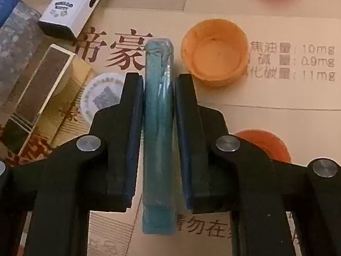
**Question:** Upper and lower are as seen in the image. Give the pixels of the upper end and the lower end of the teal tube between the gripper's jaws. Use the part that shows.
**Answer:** (158,39) and (158,234)

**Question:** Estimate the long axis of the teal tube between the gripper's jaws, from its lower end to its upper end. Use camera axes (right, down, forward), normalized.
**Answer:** [-0.01, -0.99, 0.16]

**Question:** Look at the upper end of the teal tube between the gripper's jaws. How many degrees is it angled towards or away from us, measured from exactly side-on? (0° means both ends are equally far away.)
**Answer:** away by 8°

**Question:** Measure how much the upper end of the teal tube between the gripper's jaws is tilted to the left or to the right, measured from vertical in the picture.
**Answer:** 0°

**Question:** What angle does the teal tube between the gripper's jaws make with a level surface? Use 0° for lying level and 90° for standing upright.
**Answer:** 6°

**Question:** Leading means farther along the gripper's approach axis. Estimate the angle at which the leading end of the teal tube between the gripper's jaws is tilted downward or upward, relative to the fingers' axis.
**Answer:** up by 42°

